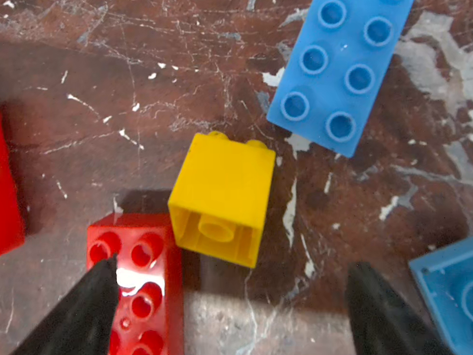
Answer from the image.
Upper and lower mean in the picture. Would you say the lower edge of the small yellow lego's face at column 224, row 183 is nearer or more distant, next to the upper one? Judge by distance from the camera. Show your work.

Normal (right, down, forward): [0.03, -0.52, -0.85]
Result: nearer

